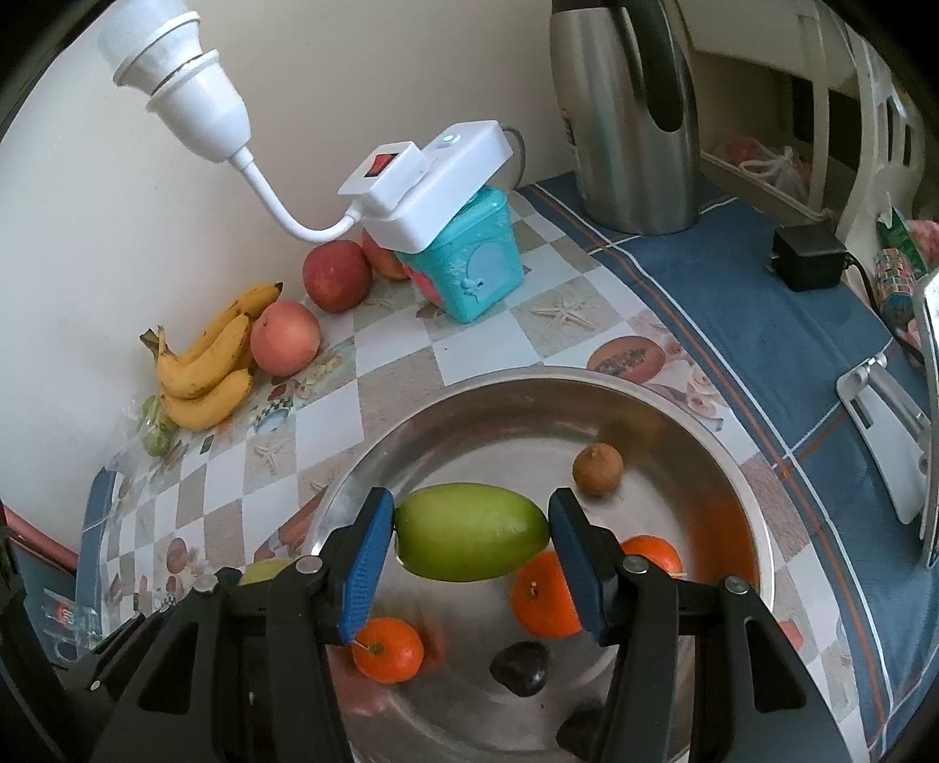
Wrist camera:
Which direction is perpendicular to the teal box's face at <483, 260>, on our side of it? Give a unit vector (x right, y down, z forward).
x=0.60, y=0.56, z=-0.57

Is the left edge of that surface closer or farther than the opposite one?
closer

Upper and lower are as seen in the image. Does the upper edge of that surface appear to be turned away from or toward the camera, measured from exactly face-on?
toward the camera

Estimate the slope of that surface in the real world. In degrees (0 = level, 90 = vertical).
86 degrees

